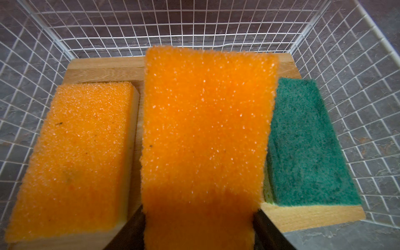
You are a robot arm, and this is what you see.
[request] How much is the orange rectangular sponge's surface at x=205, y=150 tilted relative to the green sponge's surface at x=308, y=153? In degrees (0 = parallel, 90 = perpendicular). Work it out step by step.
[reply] Normal (right, down, forward): [0.03, 0.09, -1.00]
Other normal: [0.05, -0.41, -0.91]
Result: 29°
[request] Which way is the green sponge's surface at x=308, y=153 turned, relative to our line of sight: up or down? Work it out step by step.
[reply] Normal (right, down, forward): [0.05, -0.41, -0.91]
Result: up
